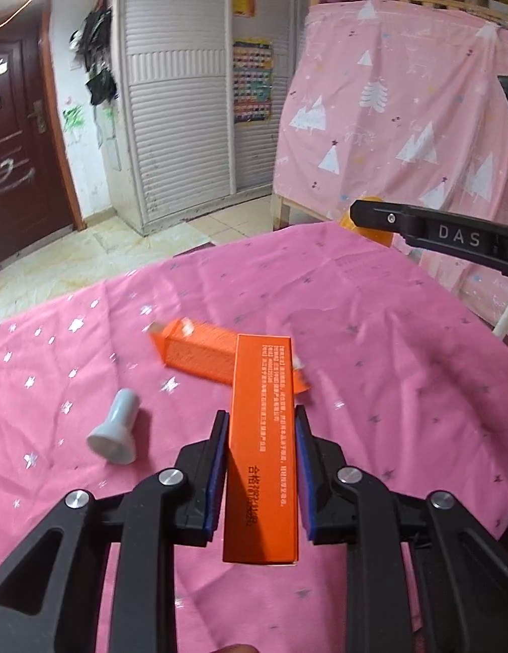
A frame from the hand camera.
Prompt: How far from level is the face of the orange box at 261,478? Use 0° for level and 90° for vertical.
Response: 2°

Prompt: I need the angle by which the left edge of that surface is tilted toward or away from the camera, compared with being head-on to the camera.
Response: Toward the camera by 3°

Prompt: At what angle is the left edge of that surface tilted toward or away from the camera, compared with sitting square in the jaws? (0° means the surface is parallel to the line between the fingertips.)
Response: Toward the camera by 2°

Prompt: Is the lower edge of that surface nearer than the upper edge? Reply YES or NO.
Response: YES

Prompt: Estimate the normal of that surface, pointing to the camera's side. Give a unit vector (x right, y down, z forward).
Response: (0.03, -0.70, -0.72)

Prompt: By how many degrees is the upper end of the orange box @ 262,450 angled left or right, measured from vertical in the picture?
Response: 0°

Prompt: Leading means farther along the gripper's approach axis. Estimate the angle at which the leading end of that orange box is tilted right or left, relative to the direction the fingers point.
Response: Right by 1°

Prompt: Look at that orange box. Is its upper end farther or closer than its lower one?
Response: Farther

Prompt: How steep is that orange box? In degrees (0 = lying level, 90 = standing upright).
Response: 2°

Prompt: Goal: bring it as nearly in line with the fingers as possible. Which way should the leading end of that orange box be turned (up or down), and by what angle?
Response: Turn it down by 34°

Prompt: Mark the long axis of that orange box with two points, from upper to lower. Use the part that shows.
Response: 263,335 and 261,564

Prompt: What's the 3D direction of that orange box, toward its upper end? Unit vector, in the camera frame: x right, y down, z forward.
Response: (0.02, -0.72, 0.69)

